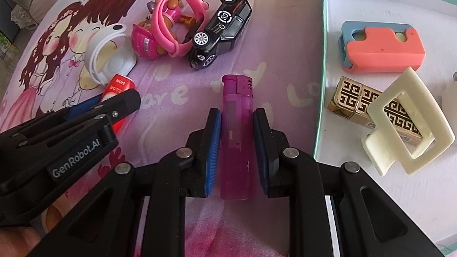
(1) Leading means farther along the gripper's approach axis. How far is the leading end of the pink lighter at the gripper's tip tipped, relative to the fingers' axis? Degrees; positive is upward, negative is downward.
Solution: 50
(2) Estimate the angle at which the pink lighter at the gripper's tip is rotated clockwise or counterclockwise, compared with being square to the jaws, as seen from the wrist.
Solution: 0 degrees
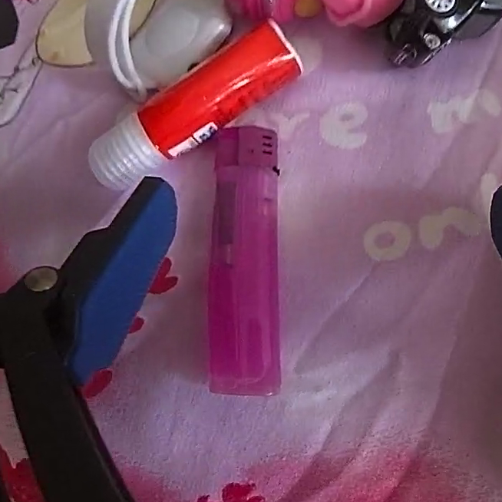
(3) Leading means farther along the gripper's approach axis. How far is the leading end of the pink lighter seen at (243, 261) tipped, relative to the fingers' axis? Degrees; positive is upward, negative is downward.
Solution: 41
